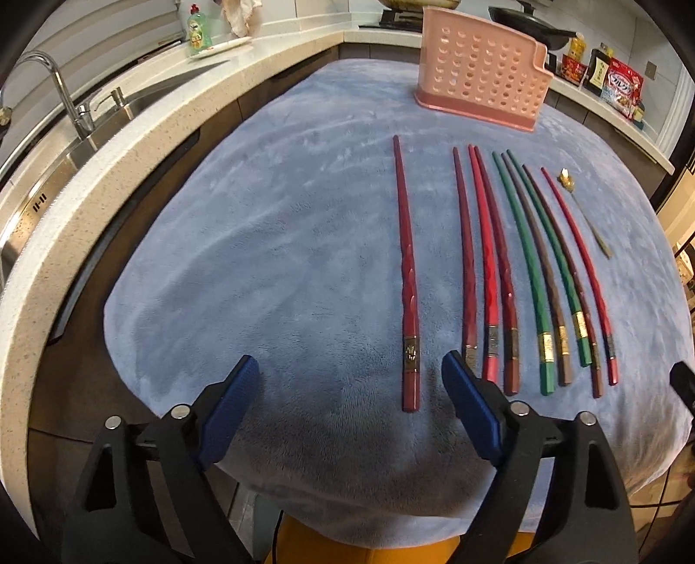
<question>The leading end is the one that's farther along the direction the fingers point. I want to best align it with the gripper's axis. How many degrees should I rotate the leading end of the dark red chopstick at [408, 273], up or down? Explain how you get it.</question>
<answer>Ends: upper [394, 135]; lower [410, 412]
Axis, lower to upper (right, down, forward): x=0.07, y=-0.87, z=0.50
Fingers: x=-0.01, y=-0.27, z=0.96
Result: turn it 45° down</answer>
